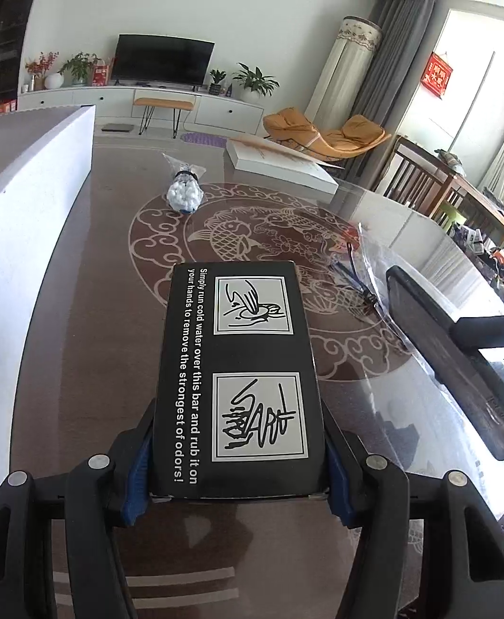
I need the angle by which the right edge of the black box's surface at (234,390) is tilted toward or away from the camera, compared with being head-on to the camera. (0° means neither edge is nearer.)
0 deg

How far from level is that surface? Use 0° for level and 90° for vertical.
16 deg

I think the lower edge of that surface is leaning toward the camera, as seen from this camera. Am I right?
yes

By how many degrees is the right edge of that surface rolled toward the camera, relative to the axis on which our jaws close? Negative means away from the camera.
1

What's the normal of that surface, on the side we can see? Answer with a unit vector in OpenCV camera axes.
x=0.05, y=-0.60, z=-0.80

